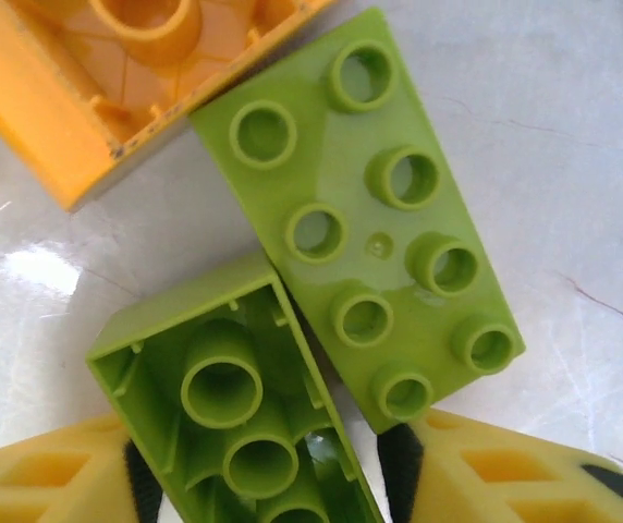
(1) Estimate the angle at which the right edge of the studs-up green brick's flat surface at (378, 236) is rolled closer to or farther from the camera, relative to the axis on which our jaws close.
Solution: Farther by 5 deg.
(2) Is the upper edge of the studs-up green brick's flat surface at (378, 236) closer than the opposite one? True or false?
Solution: True.
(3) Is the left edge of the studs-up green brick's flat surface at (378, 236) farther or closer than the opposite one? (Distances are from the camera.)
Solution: Closer.
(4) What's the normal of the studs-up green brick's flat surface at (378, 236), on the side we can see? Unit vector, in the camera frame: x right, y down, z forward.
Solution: x=0.19, y=0.24, z=-0.95
